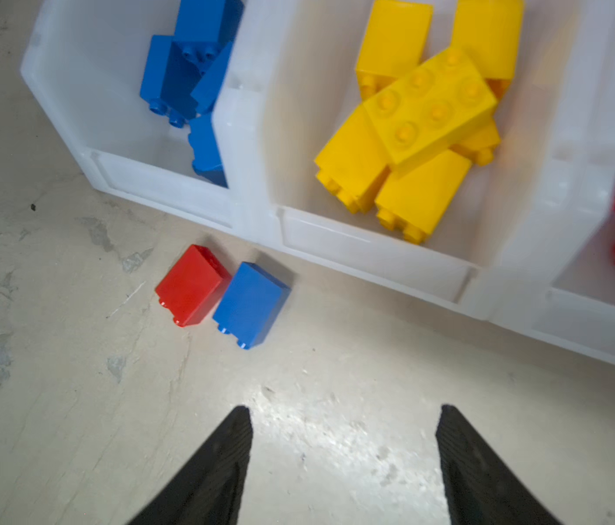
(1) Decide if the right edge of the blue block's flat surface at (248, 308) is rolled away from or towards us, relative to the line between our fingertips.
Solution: Towards us
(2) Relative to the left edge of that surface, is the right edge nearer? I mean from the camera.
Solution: Yes
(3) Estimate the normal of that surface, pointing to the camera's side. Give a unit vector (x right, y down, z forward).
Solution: [-0.29, -0.07, -0.95]
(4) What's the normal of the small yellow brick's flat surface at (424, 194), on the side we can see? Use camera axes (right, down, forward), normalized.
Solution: [-0.27, -0.07, -0.96]
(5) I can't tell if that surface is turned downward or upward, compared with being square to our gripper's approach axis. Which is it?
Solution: Upward
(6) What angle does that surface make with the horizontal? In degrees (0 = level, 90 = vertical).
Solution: 2 degrees
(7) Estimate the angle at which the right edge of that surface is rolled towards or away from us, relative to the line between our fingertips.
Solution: 9 degrees towards us
